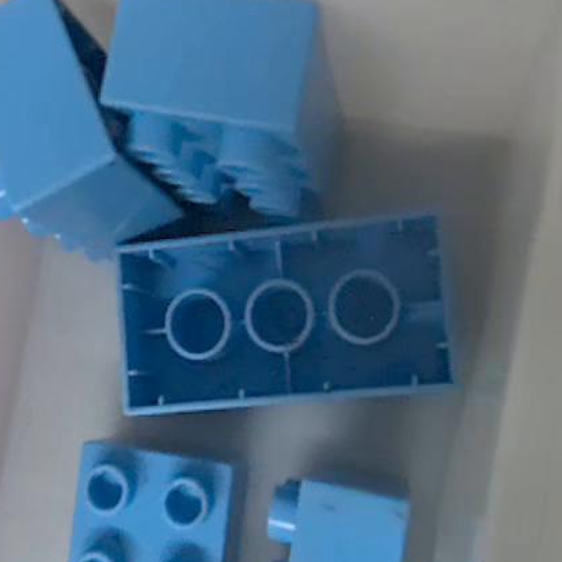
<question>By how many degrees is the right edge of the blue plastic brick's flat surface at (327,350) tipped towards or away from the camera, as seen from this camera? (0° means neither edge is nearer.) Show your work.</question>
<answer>Normal (right, down, forward): (-0.14, -0.12, -0.98)
Result: 5° towards the camera</answer>
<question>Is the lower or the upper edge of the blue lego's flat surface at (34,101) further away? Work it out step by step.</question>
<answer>Normal (right, down, forward): (-0.16, -0.10, -0.98)
Result: the upper edge</answer>
